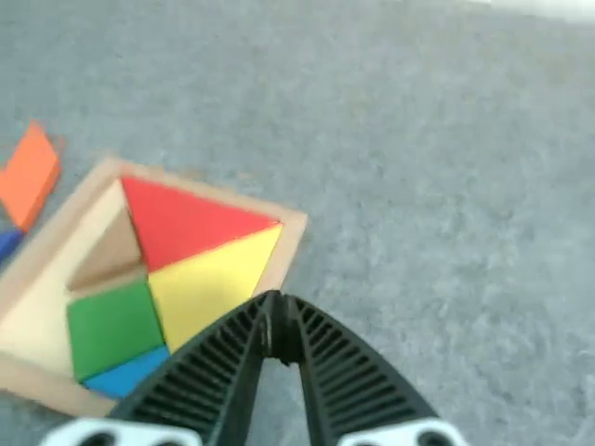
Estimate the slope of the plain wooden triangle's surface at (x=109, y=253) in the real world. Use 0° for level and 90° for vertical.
10 degrees.
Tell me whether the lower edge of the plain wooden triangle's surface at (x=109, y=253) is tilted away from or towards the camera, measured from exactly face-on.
Towards.
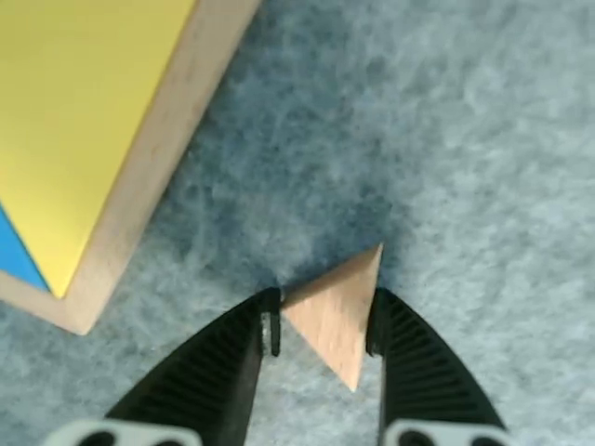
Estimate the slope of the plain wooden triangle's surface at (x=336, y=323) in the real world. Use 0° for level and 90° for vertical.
1 degree.
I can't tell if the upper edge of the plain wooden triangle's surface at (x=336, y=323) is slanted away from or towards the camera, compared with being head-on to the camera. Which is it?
Towards.
